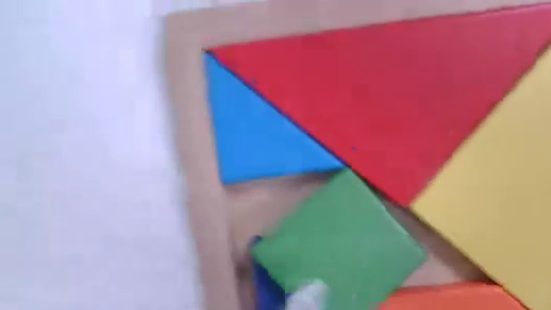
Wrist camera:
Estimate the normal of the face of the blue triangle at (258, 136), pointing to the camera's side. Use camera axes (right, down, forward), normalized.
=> (-0.17, 0.04, -0.98)
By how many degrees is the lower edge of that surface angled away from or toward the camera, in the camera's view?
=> 0°
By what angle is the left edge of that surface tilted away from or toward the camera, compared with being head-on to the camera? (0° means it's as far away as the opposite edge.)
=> 12° away
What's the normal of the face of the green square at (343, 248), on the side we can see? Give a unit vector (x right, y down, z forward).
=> (-0.16, 0.01, -0.99)
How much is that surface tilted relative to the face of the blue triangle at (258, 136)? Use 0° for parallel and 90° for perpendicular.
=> 2°
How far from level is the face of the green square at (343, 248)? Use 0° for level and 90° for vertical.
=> 2°
